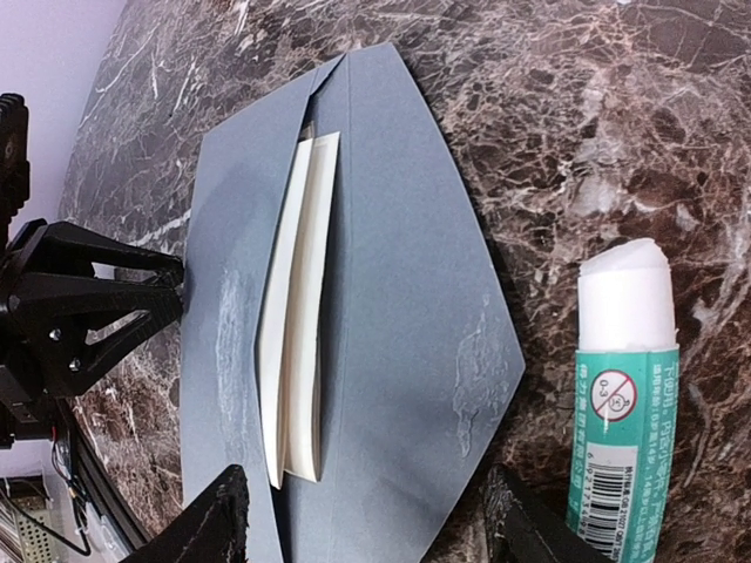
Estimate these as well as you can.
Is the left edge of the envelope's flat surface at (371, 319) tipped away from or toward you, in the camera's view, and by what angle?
34 deg away from me.
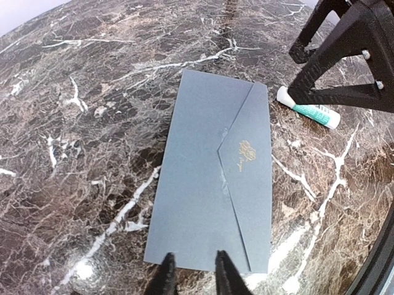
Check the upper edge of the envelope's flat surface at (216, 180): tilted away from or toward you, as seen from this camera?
Away from me.
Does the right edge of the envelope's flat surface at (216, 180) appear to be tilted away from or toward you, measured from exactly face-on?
Away from me.
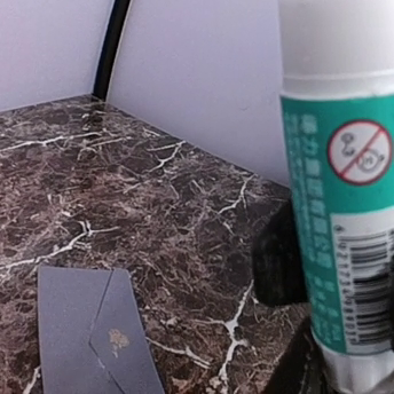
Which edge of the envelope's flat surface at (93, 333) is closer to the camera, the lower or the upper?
The lower edge.
